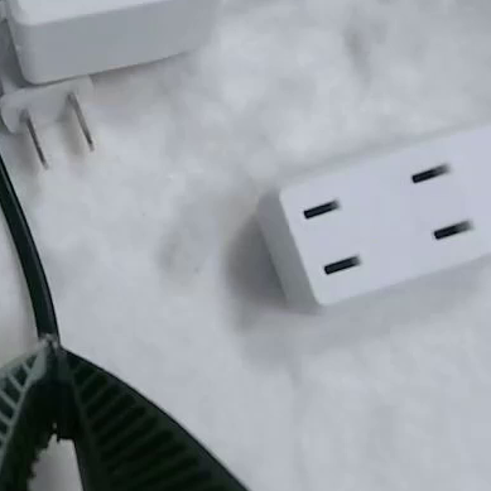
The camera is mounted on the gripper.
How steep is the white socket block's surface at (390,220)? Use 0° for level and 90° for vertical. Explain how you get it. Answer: Normal (right, down, forward): x=0.12, y=-0.19, z=-0.98
Up: x=0.04, y=-0.18, z=-0.98
Result: 4 degrees.
